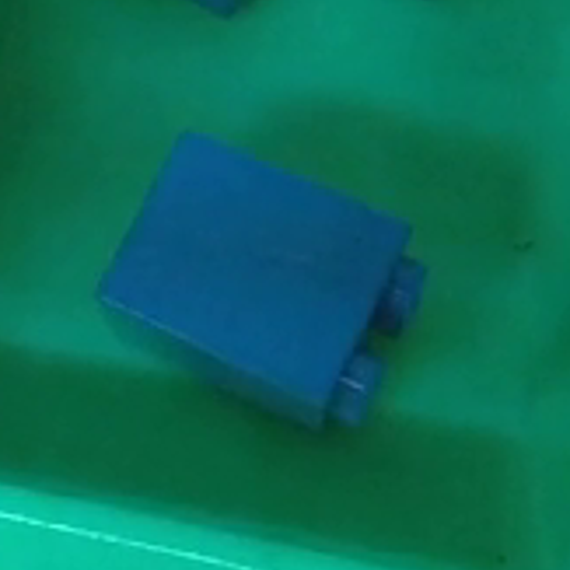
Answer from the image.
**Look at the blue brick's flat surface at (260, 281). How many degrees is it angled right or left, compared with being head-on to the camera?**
2 degrees left.

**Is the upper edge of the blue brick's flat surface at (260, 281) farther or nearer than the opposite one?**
Farther.

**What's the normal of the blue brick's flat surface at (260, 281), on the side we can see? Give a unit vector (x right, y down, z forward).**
(-0.02, -0.23, -0.97)

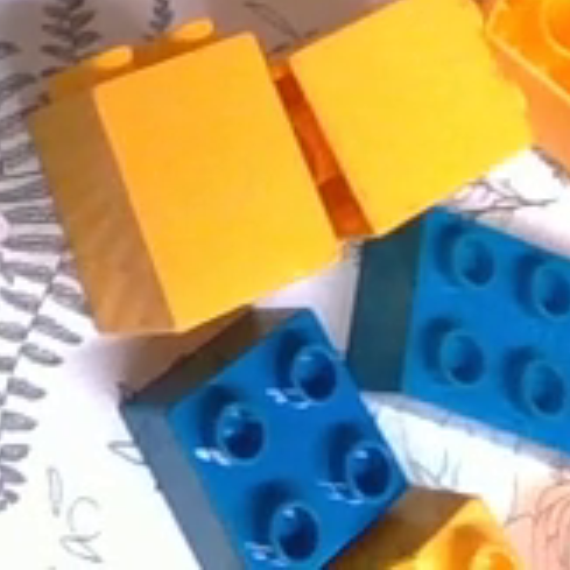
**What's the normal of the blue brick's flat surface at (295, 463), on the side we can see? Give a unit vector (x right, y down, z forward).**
(0.47, -0.08, -0.88)

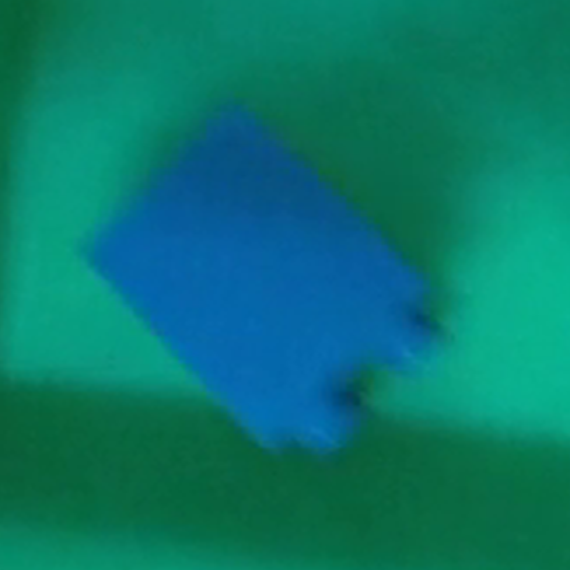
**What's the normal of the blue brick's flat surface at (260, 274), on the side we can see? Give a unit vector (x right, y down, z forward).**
(-0.17, -0.06, -0.98)

